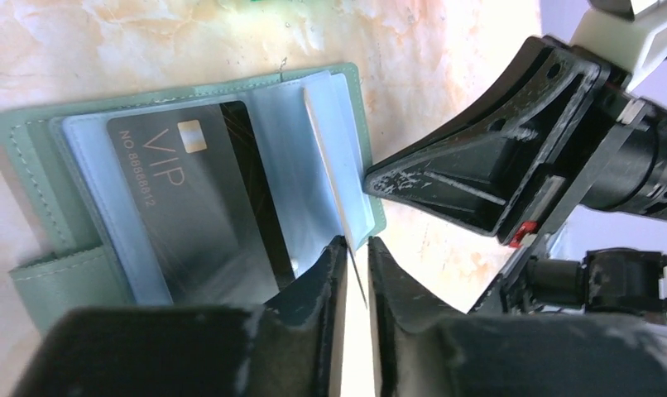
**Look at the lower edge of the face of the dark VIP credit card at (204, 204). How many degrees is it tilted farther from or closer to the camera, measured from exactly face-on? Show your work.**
Normal (right, down, forward): [0.72, -0.05, -0.69]
Result: 3° closer.

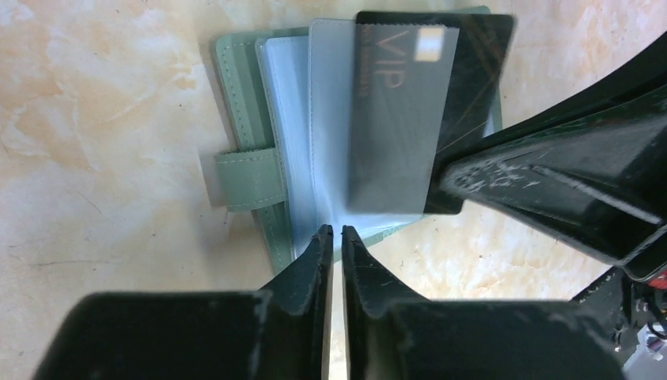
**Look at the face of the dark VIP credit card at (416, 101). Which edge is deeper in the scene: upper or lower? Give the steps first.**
Normal (right, down, forward): [-0.03, 0.55, -0.84]
Result: Lower.

